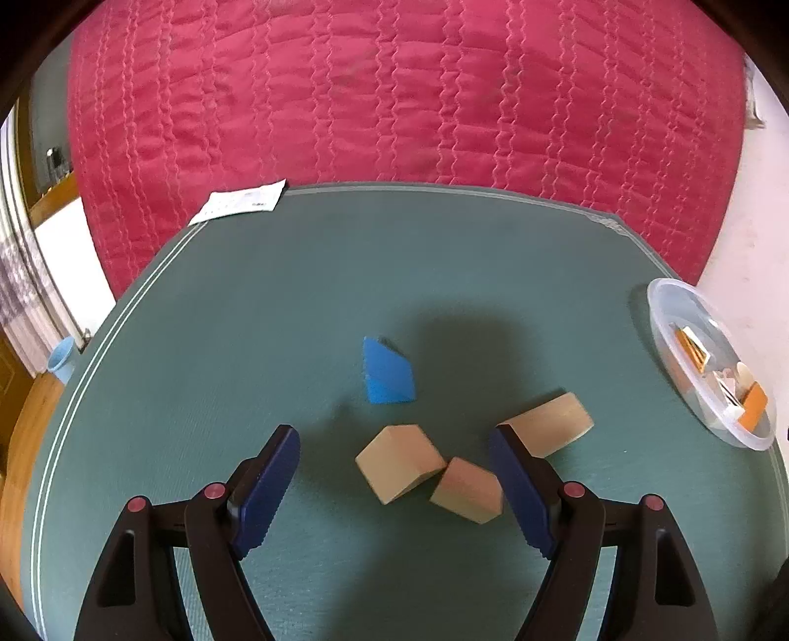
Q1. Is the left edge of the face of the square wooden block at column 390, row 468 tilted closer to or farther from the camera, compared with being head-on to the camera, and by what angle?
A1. 37° farther

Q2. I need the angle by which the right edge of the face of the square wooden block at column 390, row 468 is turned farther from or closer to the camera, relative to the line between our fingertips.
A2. 36° closer

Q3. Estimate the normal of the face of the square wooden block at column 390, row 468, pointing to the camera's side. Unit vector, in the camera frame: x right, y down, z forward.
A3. x=-0.59, y=-0.23, z=-0.78

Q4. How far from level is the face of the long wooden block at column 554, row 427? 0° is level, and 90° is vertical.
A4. 4°

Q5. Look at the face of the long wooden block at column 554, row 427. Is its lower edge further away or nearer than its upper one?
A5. Nearer

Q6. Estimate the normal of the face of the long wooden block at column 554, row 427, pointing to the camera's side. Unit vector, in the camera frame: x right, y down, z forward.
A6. x=0.04, y=-0.69, z=-0.73

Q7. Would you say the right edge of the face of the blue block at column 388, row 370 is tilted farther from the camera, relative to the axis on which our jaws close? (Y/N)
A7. Y

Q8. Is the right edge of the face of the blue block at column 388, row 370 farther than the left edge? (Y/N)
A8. Y

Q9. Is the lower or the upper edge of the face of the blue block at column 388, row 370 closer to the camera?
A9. Lower

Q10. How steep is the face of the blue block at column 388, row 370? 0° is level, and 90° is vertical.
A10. 44°

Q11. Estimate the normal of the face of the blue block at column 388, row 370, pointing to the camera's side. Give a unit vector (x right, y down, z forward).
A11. x=0.72, y=-0.54, z=-0.45

